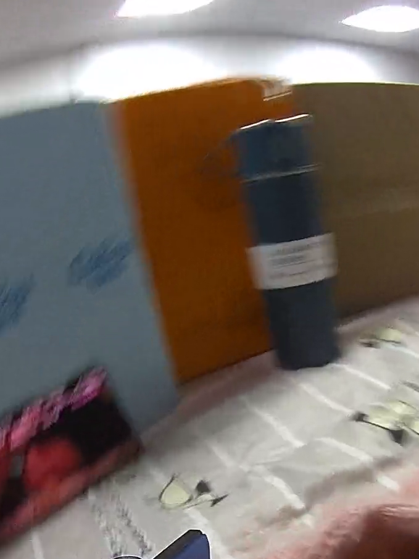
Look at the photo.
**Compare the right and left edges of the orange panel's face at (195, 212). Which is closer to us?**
Left.

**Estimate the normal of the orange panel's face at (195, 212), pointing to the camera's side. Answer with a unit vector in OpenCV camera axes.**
(0.28, 0.13, -0.95)

